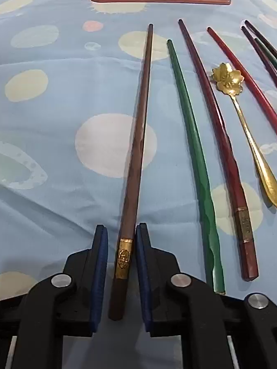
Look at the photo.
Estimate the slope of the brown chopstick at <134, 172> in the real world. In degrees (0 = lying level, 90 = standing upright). 1 degree
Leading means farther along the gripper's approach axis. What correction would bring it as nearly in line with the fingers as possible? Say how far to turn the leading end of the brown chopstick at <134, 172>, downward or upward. Turn it downward by 45 degrees
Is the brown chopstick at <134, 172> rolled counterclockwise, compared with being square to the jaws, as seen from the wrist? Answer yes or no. No
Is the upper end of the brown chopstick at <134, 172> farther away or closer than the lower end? Farther away
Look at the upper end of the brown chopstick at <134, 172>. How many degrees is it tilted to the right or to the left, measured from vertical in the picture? To the right by 7 degrees
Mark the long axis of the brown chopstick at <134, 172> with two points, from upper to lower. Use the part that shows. <150, 23> and <114, 320>
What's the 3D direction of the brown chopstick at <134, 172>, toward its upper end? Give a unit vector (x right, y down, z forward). [0.10, -0.90, 0.43]
